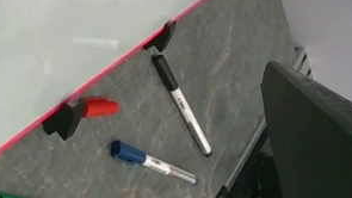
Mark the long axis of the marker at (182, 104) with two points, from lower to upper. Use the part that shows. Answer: (209, 155) and (155, 55)
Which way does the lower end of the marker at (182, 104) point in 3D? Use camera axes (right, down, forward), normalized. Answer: x=0.38, y=0.71, z=0.59
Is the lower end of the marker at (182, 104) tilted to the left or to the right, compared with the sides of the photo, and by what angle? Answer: Right by 28 degrees.
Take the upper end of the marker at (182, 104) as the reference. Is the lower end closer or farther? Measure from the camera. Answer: Farther.
